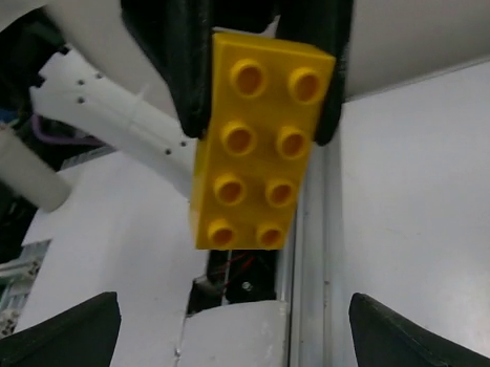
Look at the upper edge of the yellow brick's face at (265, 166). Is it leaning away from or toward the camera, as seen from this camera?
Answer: toward the camera
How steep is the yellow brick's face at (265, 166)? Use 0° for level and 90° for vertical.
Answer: 76°
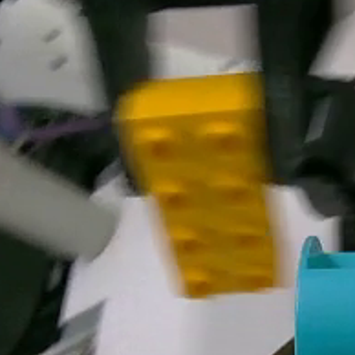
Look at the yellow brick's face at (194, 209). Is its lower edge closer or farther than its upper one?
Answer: farther
